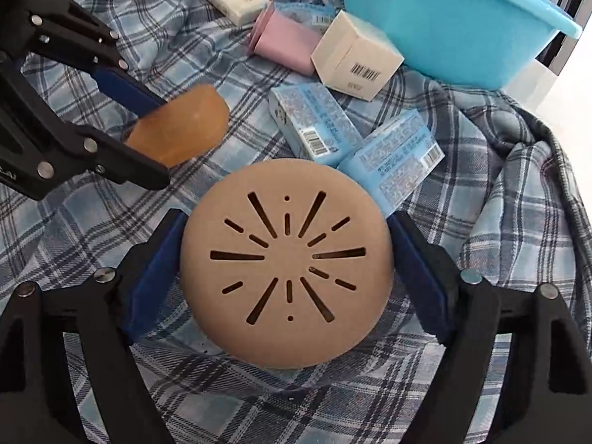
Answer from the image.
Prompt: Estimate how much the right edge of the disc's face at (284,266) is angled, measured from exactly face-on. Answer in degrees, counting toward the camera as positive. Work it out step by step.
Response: Normal (right, down, forward): x=0.05, y=-0.29, z=-0.95
Result: -1

